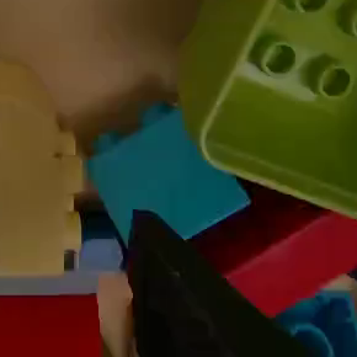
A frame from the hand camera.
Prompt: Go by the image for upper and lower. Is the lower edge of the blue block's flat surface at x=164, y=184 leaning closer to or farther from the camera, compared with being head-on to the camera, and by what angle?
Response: Closer by 4°.

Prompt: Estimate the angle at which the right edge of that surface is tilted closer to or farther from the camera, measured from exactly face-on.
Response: Closer by 5°.

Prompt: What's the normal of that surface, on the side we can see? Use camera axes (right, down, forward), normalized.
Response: (-0.06, -0.08, -0.99)

